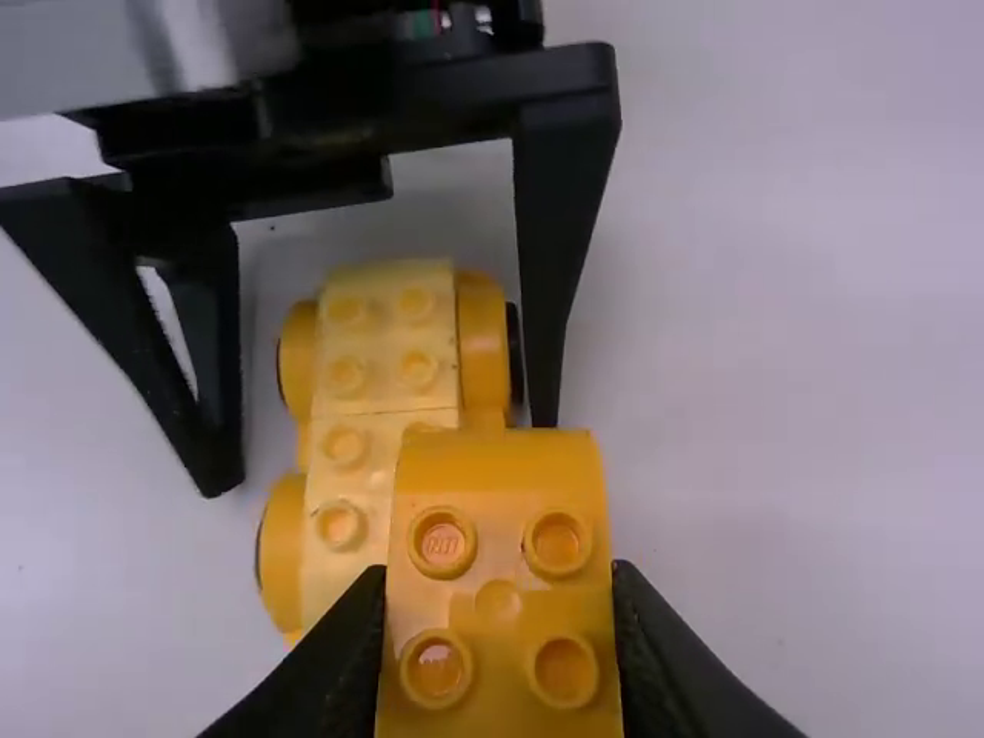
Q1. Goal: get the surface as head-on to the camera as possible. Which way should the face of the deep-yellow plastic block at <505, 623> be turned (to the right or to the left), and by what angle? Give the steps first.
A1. Normal (right, down, forward): (-0.03, -0.38, -0.92)
Result: 0°

